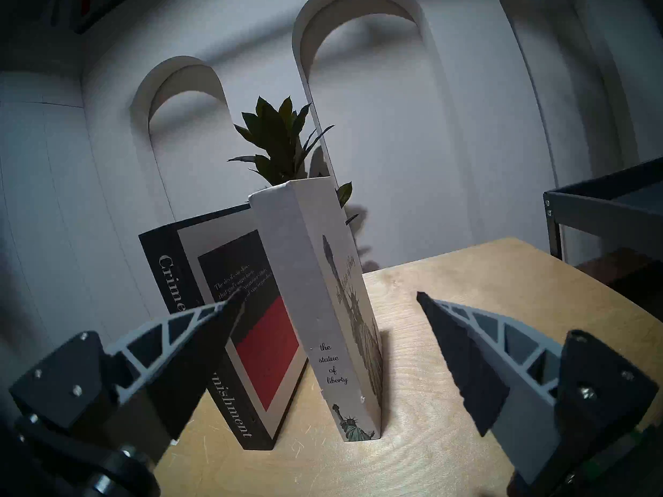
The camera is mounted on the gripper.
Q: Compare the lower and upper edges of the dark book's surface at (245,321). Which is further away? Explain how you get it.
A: Normal (right, down, forward): [0.94, -0.23, -0.26]
Result: upper
